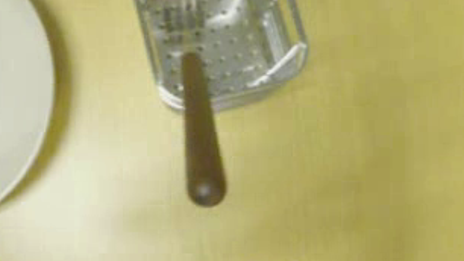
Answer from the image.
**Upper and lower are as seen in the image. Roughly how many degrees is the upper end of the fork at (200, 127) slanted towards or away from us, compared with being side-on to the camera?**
56° away

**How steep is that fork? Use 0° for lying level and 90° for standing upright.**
47°

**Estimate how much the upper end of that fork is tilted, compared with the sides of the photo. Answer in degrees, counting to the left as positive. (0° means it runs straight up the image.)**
7

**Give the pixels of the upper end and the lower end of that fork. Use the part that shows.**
(190, 48) and (208, 207)

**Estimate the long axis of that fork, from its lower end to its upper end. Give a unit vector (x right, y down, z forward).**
[-0.11, -0.60, 0.79]

